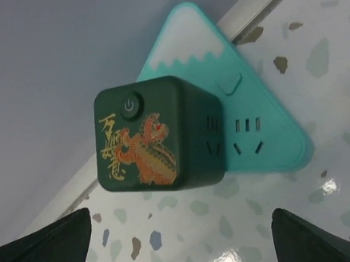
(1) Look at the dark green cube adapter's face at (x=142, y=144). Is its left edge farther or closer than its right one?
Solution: farther
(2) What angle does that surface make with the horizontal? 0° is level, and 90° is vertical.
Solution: 2°
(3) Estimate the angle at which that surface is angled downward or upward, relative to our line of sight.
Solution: 4° up
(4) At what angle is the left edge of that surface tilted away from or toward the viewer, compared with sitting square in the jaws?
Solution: 26° away
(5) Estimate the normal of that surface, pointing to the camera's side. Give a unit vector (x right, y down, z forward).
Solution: (-0.46, -0.10, -0.88)
